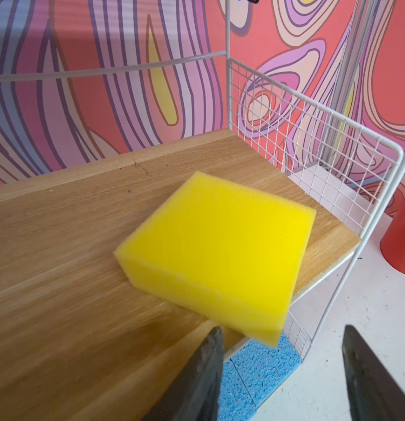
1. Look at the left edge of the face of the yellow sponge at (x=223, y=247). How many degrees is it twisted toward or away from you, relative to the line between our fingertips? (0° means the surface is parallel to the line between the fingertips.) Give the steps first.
Normal (right, down, forward): x=-0.13, y=-0.71, z=-0.69
Line between the fingertips: x=0.95, y=0.00, z=-0.31
Result: toward by 5 degrees
